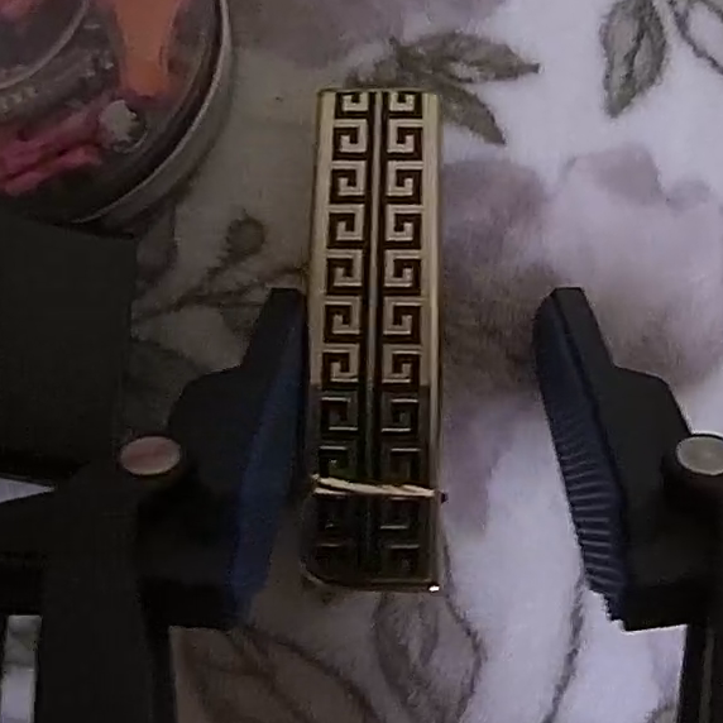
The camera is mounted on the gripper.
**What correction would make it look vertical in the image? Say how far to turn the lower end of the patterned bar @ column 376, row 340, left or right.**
Turn it 2 degrees right

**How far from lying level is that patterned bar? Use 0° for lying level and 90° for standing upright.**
4 degrees

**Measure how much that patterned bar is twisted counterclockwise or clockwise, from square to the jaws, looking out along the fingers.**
1 degree clockwise

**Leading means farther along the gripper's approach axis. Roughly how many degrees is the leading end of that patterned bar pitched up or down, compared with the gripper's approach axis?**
55 degrees up

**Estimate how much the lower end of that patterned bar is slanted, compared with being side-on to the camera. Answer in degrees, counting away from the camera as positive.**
-3

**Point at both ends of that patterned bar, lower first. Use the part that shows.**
column 369, row 588 and column 385, row 89

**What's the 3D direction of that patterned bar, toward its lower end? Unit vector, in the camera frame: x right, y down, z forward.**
(-0.04, 1.00, -0.02)

